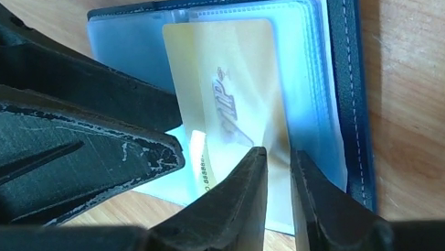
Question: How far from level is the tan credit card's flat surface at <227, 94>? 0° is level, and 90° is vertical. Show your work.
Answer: Normal (right, down, forward): x=-0.66, y=0.34, z=-0.67
Up: x=-0.69, y=0.31, z=-0.65
Result: 3 deg

